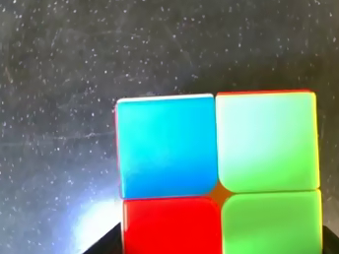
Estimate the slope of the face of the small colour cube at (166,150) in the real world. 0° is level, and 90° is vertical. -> 2 degrees.
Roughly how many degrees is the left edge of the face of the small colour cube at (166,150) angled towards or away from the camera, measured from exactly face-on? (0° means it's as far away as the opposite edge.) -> Away by 12 degrees.
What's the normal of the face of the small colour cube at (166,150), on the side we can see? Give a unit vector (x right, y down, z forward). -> x=-0.20, y=-0.05, z=-0.98
